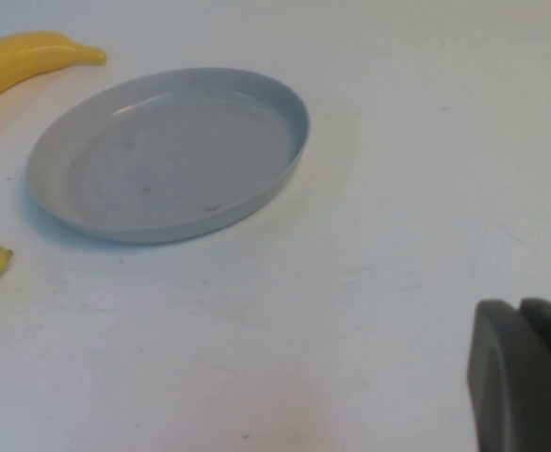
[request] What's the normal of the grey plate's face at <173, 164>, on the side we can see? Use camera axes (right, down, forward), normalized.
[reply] (-0.12, -0.73, -0.68)
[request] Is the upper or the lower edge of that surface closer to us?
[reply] the lower edge
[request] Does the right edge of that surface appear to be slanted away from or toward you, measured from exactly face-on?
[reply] toward me
